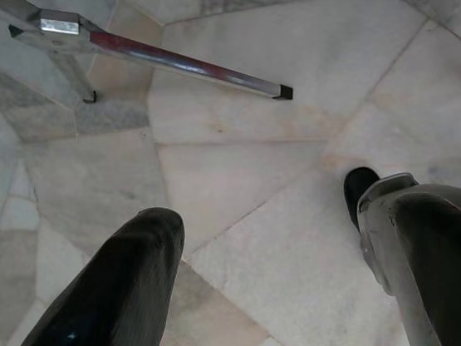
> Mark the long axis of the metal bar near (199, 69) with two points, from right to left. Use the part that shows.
(293, 95) and (89, 39)
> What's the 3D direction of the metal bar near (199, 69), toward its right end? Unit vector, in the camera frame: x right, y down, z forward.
x=0.76, y=0.00, z=0.66
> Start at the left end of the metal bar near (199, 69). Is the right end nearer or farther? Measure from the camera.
Farther
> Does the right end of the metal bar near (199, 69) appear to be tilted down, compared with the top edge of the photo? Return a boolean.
True
